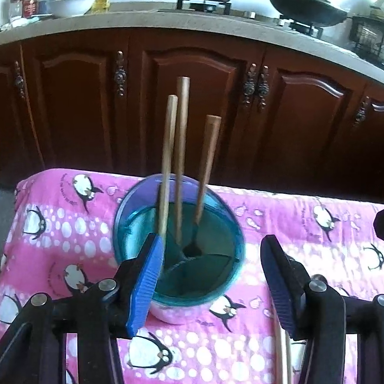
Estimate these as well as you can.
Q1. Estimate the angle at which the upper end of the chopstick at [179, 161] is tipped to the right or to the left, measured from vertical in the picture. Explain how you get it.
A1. Ends: upper [184, 76]; lower [177, 246]
Result: 2° right

